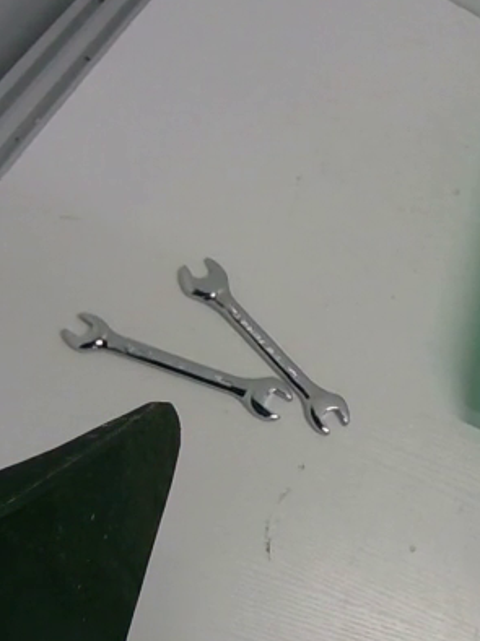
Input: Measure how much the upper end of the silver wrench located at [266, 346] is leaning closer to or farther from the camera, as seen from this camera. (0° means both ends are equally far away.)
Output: farther by 11 degrees
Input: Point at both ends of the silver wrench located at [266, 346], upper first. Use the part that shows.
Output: [187, 262] and [343, 427]
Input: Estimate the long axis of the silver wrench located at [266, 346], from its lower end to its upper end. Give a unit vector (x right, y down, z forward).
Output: [-0.66, -0.72, 0.23]
